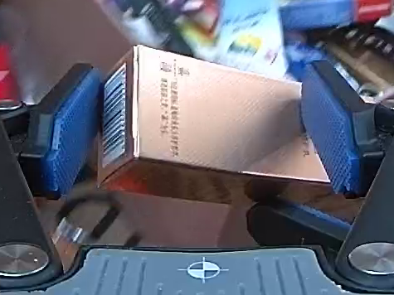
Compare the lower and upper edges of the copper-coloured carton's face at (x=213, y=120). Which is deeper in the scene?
Upper

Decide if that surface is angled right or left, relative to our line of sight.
Right

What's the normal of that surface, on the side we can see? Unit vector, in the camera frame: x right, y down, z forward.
[0.43, -0.28, -0.86]

